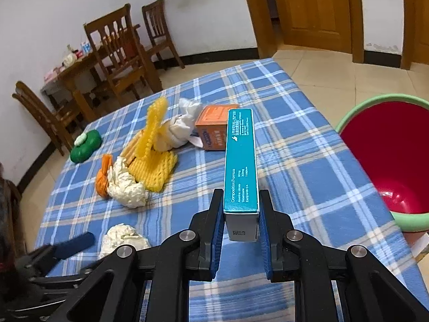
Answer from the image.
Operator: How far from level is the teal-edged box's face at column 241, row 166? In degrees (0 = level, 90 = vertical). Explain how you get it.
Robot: Normal (right, down, forward): (-0.19, -0.66, -0.73)
Up: (-0.33, -0.66, -0.67)
Result: 9°
